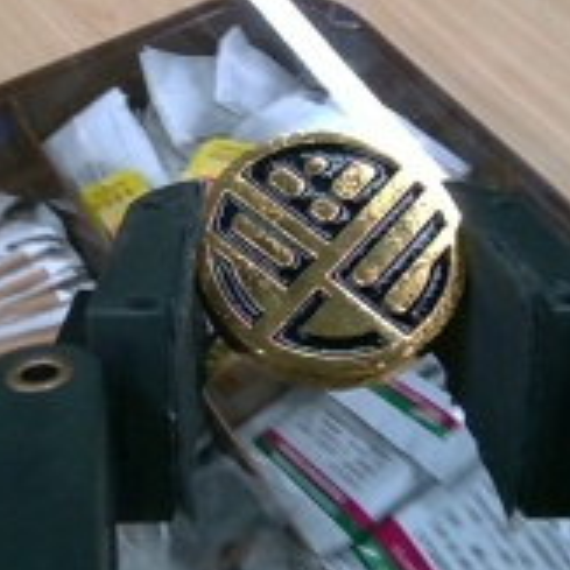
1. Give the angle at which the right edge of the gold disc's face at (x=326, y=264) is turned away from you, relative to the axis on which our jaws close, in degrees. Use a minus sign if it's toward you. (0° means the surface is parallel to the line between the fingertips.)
-3
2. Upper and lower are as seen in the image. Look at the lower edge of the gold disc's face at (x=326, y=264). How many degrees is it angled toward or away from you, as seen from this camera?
toward me by 26°
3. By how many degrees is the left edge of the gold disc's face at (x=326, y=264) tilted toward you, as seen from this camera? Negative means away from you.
3
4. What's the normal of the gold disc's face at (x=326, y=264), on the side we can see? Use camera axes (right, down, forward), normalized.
[-0.01, -0.42, -0.91]
